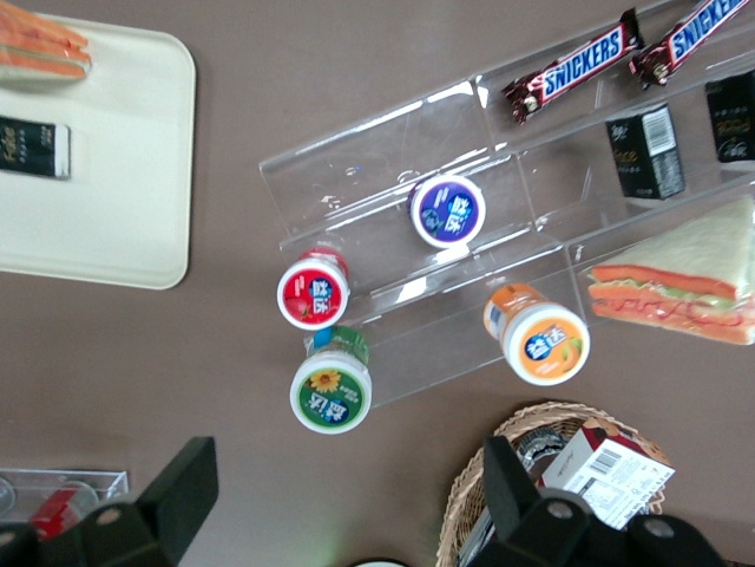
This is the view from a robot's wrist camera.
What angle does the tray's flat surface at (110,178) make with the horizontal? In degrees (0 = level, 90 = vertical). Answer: 0 deg
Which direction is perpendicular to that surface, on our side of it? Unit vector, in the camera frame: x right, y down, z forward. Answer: [0.02, 0.22, -0.98]
